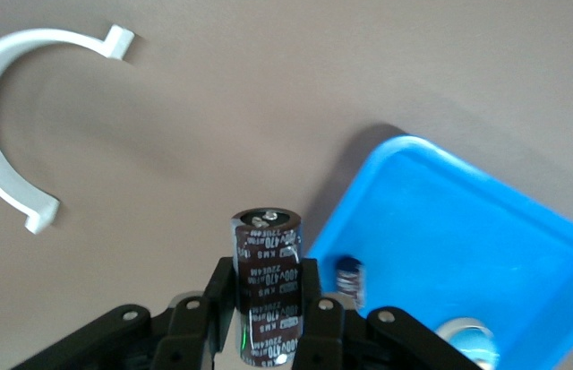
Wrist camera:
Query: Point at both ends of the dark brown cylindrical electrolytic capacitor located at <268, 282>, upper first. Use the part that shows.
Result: <265, 208> and <271, 366>
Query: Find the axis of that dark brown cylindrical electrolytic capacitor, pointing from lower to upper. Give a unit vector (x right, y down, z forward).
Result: (-0.03, -0.98, -0.19)
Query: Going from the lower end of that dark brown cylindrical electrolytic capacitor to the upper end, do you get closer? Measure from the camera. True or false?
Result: true
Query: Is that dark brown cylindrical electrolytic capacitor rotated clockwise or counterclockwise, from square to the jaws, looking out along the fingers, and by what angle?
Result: 0°
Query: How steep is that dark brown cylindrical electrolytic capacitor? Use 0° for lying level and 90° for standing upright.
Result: 11°
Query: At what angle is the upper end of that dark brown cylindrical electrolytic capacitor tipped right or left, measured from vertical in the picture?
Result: 2° left
